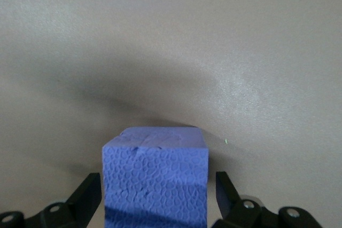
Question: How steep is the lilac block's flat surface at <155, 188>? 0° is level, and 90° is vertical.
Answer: 1 degree

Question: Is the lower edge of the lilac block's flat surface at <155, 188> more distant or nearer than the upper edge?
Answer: more distant

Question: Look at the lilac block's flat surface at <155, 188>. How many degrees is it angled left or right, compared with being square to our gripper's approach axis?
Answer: left by 3 degrees

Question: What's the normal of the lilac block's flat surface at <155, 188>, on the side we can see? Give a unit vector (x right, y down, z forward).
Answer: (-0.05, 0.11, -0.99)

